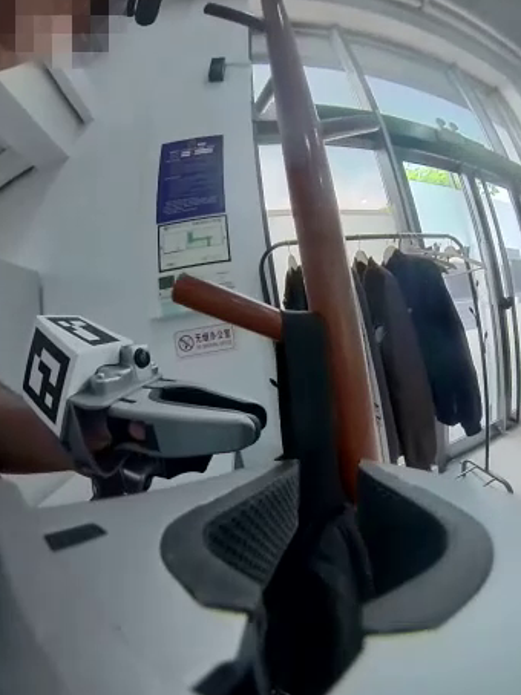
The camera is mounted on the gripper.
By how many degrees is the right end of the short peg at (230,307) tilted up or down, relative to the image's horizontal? 22° down
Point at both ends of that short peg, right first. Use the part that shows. (284,328) and (173,285)
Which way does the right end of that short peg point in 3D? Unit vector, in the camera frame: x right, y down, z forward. (0.92, 0.33, 0.21)
